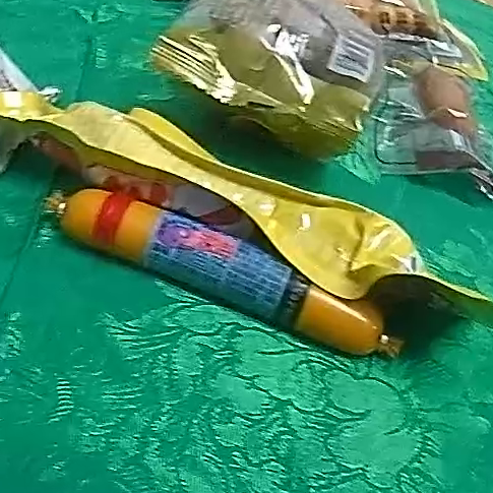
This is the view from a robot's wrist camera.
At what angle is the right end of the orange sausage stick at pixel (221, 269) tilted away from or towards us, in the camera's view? Towards by 4 deg
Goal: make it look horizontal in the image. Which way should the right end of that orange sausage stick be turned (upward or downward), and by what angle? Turn it up by 25 deg
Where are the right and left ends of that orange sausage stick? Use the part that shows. (384, 353) and (53, 196)
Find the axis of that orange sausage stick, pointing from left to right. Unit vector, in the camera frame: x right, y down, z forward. x=0.91, y=0.41, z=-0.05
